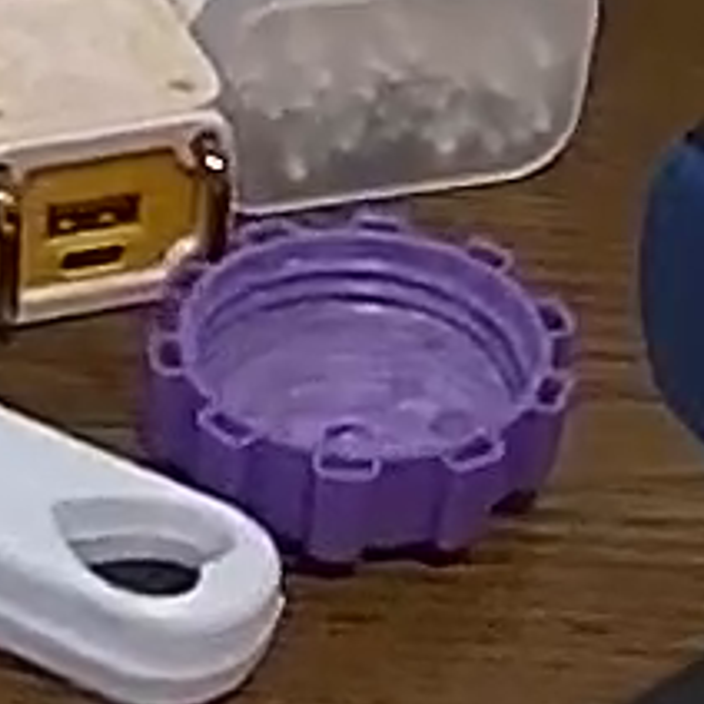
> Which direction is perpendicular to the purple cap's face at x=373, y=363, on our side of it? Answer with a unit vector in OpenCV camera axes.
[0.07, -0.79, -0.61]
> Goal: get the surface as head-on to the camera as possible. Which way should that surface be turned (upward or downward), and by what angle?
turn it 52° down
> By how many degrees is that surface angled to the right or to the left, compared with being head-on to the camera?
7° right
